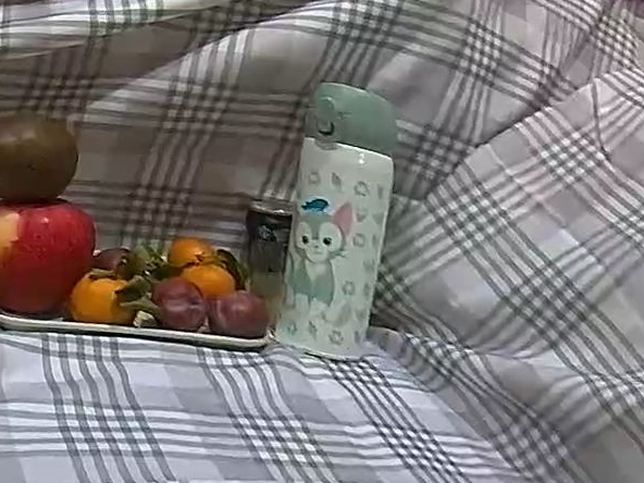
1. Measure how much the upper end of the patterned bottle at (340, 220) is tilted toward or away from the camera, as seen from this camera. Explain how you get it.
Ends: upper (351, 86); lower (322, 355)
Axis, lower to upper (right, down, forward): [0.16, -0.98, -0.08]
Result: 3 degrees toward the camera
